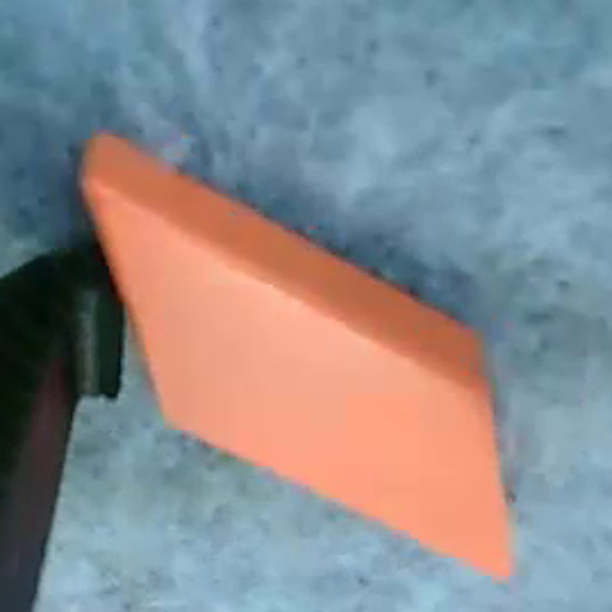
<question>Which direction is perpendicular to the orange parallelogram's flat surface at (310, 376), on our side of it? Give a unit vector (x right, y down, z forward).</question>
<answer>[-0.06, 0.67, -0.74]</answer>
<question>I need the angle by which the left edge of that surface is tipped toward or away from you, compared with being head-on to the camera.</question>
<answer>5 deg away from me</answer>
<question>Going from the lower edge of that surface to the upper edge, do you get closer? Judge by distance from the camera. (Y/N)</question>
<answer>Y</answer>
